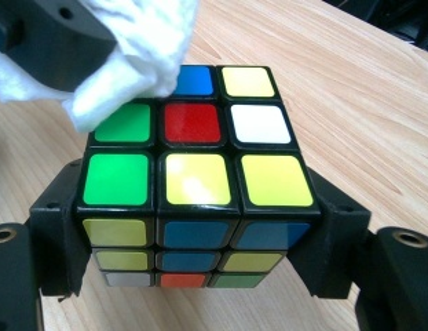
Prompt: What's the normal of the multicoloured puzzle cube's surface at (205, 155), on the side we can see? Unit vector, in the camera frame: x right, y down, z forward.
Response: (0.15, -0.60, -0.78)

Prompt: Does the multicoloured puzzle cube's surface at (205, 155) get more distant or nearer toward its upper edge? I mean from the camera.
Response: More distant.

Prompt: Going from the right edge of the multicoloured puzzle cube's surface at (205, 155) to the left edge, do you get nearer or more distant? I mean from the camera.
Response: Nearer.

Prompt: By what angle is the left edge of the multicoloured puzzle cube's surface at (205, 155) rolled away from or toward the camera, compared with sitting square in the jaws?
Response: 1° away.

